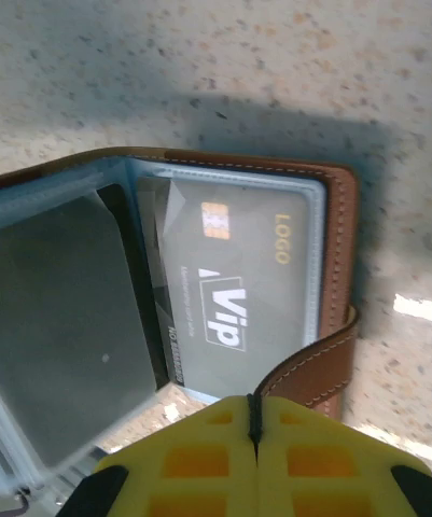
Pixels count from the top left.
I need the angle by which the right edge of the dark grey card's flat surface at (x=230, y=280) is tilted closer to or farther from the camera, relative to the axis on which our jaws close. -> Closer to the camera by 27°.
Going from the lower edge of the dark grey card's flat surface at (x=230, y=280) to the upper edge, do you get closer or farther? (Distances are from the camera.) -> Closer.
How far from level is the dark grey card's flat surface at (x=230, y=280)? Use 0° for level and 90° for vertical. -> 9°.
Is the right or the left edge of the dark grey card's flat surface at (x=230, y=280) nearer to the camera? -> The right edge.
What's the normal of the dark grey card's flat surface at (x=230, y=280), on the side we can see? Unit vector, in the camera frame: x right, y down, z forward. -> [-0.52, 0.39, -0.76]
